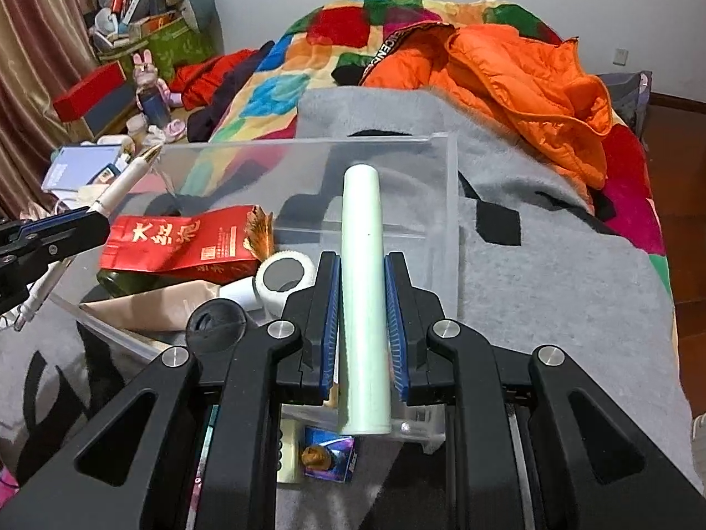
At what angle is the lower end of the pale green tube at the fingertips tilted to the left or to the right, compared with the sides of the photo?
right by 1 degree
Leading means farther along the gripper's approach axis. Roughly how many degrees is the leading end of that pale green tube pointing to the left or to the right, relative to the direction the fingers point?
0 degrees
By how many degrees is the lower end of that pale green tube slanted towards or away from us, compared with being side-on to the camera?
towards by 28 degrees
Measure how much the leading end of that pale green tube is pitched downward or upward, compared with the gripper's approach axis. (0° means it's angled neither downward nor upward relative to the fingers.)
up by 31 degrees
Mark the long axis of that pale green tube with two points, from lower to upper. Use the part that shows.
x=364, y=434 and x=360, y=165
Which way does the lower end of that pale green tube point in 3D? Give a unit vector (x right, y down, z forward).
(0.00, 0.87, -0.50)
